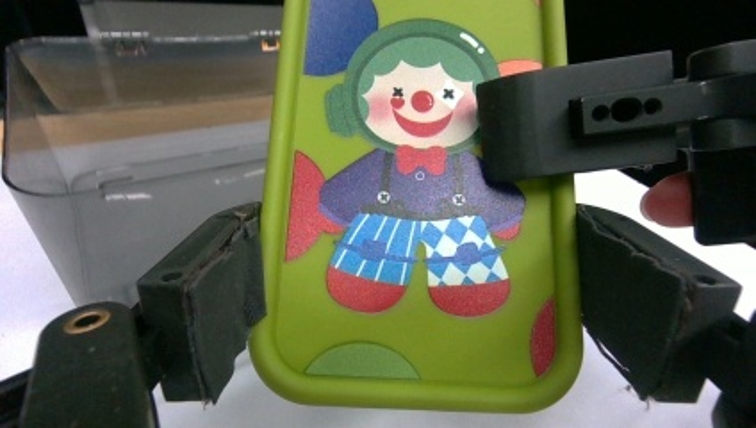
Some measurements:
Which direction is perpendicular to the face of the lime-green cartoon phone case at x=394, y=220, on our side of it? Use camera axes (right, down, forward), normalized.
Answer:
[-0.04, -0.19, -0.98]
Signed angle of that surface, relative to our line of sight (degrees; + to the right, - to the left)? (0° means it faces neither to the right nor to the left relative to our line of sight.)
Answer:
0
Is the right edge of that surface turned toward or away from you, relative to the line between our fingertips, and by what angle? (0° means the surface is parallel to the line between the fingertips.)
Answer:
Toward me by 2 degrees
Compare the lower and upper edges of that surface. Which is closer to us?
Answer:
The lower edge
